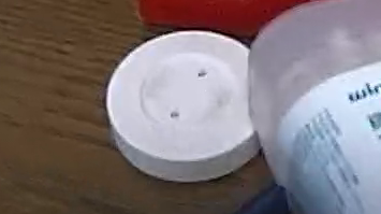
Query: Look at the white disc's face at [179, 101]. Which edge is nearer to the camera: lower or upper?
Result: Lower.
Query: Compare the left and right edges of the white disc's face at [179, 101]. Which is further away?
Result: Left.
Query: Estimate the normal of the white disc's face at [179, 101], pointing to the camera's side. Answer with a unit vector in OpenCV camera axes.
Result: x=-0.11, y=-0.62, z=-0.78
